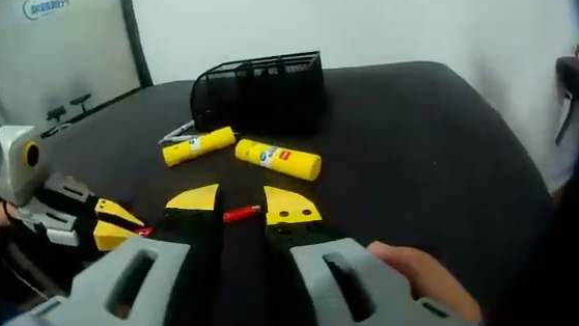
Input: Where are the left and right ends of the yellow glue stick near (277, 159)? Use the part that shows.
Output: (236, 147) and (320, 169)
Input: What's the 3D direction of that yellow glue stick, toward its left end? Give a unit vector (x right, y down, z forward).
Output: [-0.84, -0.23, 0.49]
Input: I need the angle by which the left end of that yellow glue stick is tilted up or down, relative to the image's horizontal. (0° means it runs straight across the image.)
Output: Up by 15 degrees.
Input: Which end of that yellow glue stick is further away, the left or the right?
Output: The left end.
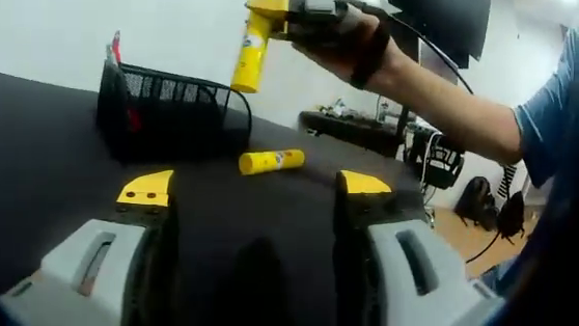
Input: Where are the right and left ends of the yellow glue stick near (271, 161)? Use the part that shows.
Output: (304, 157) and (238, 164)
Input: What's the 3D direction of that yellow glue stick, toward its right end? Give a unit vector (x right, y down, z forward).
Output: [0.66, -0.09, 0.75]
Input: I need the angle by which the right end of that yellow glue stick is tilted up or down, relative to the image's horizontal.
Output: Up by 6 degrees.
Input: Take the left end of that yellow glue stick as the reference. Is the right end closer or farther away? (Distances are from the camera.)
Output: Farther away.
